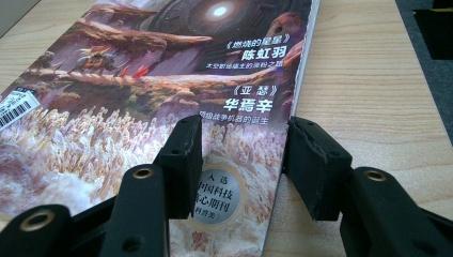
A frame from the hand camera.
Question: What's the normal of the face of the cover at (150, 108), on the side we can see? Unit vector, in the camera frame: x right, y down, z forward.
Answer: x=-0.18, y=-0.52, z=-0.83

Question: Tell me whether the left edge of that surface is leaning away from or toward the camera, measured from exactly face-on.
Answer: Away from the camera.

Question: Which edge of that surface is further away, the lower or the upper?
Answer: The upper edge.

